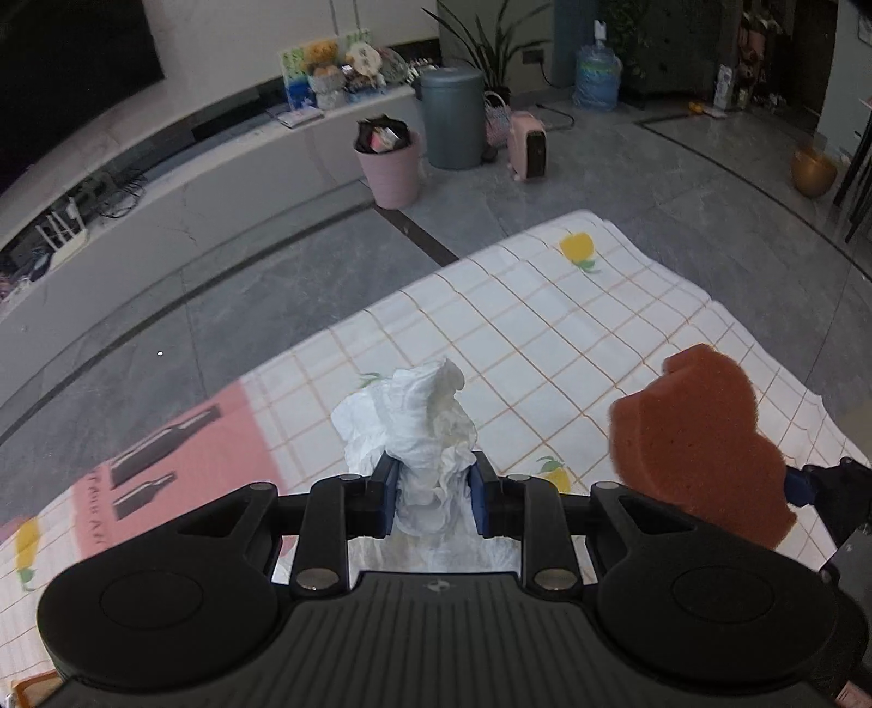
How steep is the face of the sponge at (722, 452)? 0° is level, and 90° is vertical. 27 deg
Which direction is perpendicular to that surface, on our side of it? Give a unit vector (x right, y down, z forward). [0.02, -0.19, -0.98]
